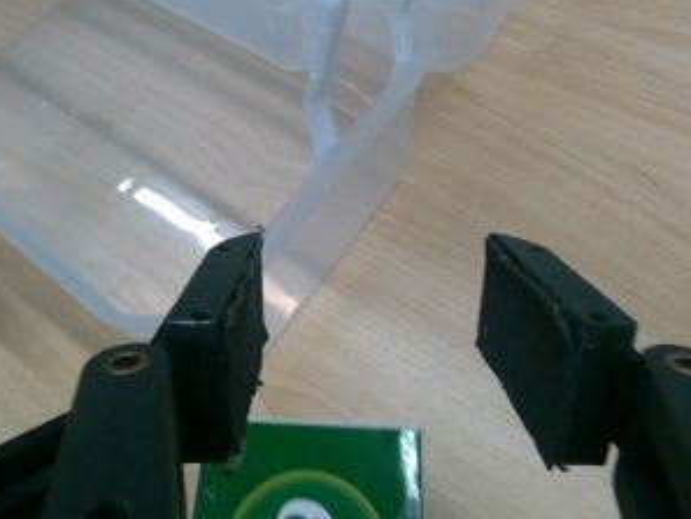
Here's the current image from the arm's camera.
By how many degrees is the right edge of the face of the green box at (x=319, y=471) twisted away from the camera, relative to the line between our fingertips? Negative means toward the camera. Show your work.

Normal (right, down, forward): [-0.03, -0.38, -0.93]
Line between the fingertips: [1.00, 0.00, 0.04]
Result: -4

